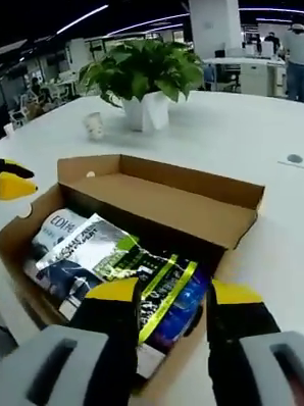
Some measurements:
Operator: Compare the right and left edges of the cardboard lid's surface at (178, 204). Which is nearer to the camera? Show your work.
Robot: Normal (right, down, forward): [0.11, -0.94, -0.31]
Result: the left edge
